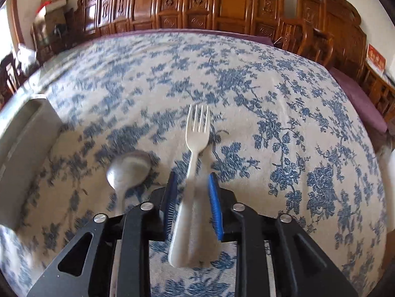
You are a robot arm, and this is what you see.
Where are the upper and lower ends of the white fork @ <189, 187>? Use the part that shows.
<202, 105> and <176, 267>

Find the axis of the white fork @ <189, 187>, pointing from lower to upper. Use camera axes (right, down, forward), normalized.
x=0.12, y=-0.82, z=0.55

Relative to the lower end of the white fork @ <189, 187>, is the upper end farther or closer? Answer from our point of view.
farther

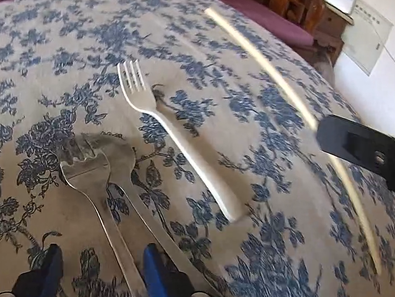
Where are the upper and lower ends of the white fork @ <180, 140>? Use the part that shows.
<113, 68> and <240, 218>

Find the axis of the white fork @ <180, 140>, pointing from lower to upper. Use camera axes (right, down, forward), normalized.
x=-0.59, y=-0.68, z=0.43

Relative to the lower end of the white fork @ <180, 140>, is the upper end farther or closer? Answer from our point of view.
farther

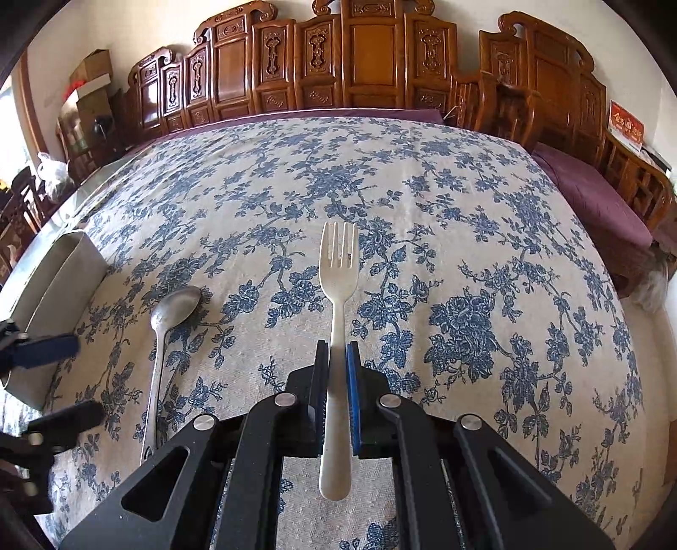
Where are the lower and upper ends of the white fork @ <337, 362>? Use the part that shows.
<337, 500> and <338, 222>

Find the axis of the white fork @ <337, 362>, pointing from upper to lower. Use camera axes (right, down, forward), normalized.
x=0.00, y=0.73, z=-0.68

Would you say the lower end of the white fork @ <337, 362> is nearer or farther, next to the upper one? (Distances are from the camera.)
nearer

